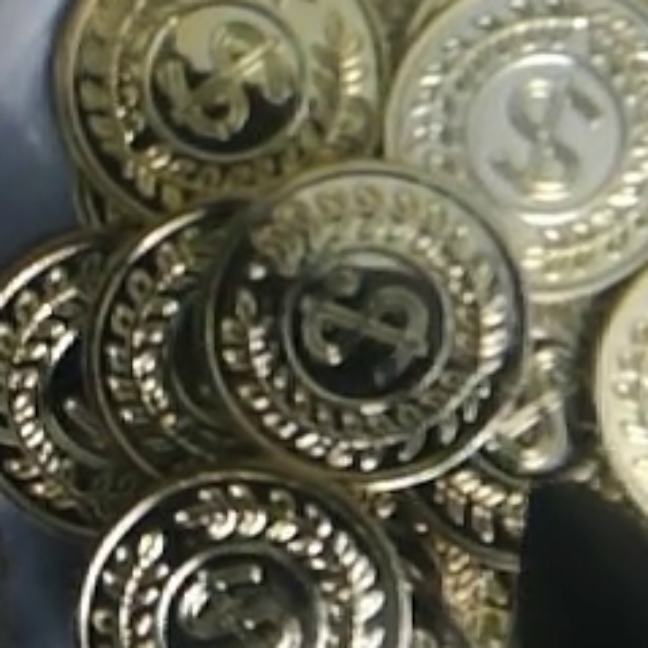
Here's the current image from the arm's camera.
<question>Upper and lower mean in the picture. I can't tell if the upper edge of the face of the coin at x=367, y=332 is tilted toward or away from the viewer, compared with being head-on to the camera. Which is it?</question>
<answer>Toward.</answer>
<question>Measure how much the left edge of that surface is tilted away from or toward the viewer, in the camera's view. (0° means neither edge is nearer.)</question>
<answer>Toward by 6 degrees.</answer>
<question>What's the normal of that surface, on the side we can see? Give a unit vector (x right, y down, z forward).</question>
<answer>(0.08, 0.13, -0.99)</answer>
